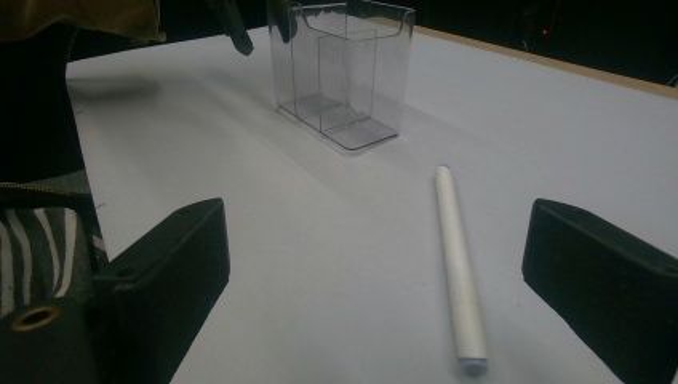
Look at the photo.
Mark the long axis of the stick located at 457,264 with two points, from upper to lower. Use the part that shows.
441,166 and 474,376

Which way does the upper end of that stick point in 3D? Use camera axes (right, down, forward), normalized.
(0.14, -0.60, 0.79)

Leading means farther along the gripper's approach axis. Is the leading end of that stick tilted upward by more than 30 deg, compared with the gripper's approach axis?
no

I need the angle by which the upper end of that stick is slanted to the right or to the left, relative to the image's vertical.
9 deg left

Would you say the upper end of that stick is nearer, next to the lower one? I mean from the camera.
no

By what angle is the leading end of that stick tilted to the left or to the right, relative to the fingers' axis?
9 deg right

